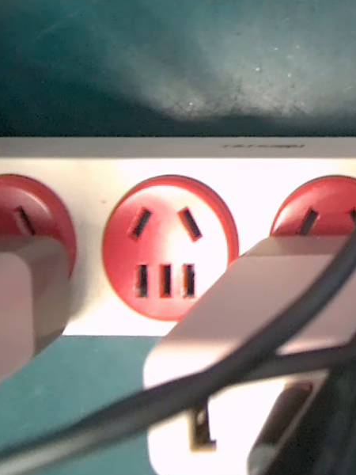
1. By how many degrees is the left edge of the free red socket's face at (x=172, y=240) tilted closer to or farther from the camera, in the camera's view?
28° farther from the camera
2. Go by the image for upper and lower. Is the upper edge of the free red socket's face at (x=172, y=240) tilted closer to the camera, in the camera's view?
Yep
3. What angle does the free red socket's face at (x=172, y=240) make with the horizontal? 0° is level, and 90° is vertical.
5°
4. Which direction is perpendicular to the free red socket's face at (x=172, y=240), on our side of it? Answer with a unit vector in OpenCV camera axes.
[-0.44, 0.28, -0.86]
